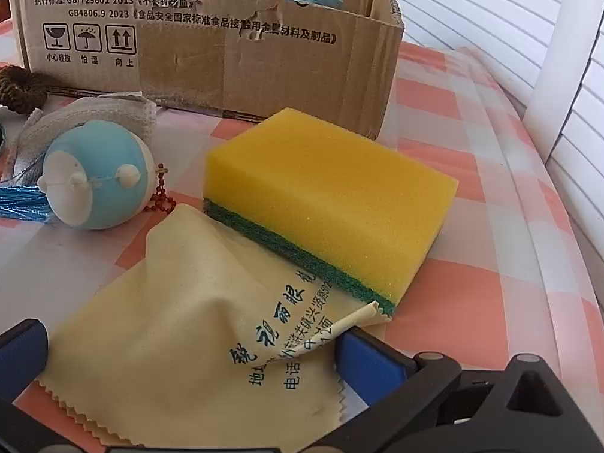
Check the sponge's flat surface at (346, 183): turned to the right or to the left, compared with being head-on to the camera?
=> right
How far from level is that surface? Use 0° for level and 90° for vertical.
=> 2°
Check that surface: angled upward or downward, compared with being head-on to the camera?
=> up
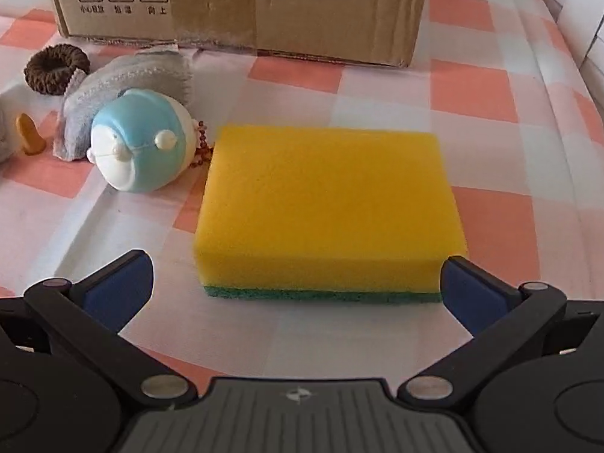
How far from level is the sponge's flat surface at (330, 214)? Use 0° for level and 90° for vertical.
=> 3°
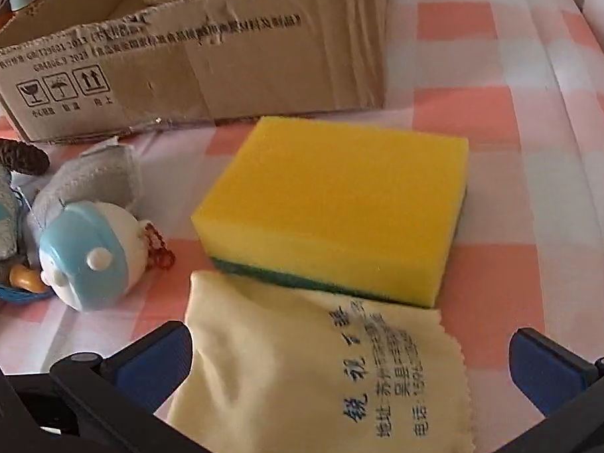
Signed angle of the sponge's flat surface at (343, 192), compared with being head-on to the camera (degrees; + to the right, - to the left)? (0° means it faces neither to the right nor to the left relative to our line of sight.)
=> -12
